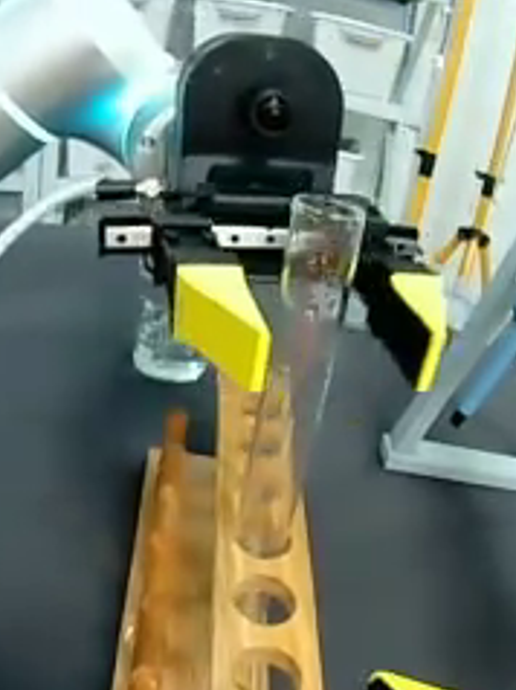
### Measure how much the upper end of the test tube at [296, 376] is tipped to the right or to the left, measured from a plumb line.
to the left by 1°

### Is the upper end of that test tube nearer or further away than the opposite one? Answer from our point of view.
nearer

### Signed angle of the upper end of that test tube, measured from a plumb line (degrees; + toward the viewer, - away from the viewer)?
-4

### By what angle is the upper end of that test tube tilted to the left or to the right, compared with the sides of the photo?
to the right by 13°

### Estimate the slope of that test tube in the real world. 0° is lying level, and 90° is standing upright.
86°

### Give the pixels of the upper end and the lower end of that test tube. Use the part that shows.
[332, 196] and [252, 555]

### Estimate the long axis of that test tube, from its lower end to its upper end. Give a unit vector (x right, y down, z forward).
x=0.17, y=-0.91, z=-0.37

